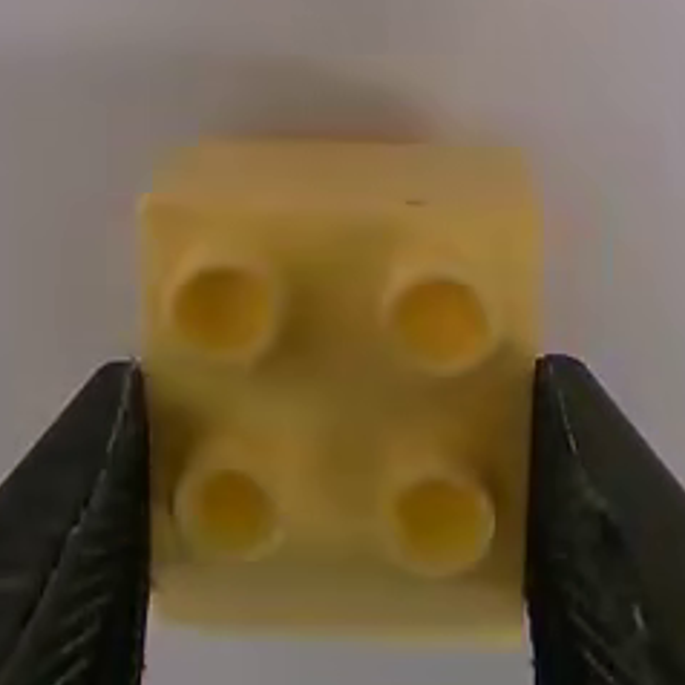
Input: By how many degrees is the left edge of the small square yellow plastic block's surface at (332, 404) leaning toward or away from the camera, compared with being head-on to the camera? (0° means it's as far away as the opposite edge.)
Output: 6° away
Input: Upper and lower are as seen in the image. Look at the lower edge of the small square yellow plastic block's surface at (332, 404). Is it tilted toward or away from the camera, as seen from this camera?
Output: away
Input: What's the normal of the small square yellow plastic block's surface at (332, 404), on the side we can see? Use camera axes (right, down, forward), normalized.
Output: [-0.08, 0.31, -0.95]
